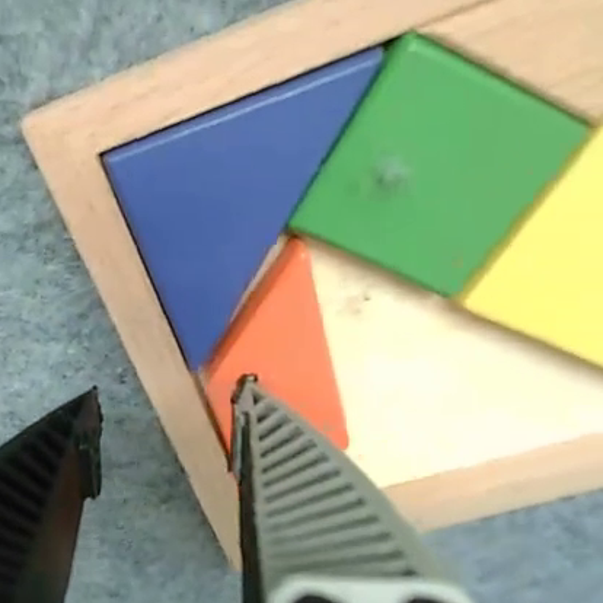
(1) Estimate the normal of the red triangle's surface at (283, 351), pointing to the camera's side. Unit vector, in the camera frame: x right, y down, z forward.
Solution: [0.19, 0.46, -0.87]
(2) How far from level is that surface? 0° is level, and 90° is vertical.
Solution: 2°
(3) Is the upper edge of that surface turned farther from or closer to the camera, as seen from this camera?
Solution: closer
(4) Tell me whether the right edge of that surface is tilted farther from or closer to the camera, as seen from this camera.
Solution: farther
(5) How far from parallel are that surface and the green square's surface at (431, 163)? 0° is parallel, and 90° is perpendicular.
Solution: 3°
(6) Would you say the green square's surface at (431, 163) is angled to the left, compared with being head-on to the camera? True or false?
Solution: false
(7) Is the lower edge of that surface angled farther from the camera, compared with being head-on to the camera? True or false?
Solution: true
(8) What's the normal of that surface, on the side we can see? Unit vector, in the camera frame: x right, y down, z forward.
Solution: [0.15, 0.49, -0.86]
